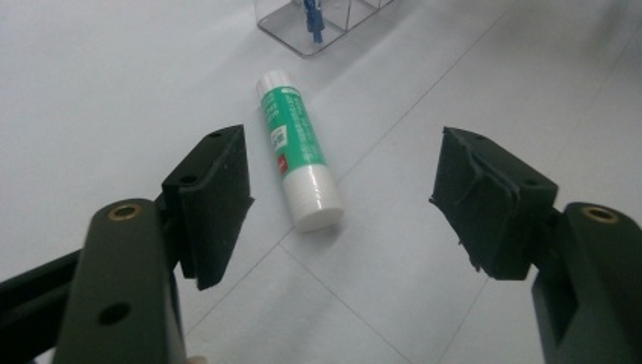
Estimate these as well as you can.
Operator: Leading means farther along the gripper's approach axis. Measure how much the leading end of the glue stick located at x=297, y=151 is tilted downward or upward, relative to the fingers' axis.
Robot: Up by 44 degrees
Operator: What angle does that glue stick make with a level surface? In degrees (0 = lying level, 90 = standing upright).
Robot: 0 degrees
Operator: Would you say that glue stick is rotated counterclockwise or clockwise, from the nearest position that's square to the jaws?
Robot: CCW
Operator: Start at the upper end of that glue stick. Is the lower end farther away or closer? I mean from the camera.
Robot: Closer
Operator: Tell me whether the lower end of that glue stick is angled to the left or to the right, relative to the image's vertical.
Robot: Right
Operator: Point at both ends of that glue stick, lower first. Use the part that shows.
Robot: x=321, y=228 and x=272, y=71
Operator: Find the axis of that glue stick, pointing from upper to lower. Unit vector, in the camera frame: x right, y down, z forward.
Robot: (0.28, 0.84, -0.45)
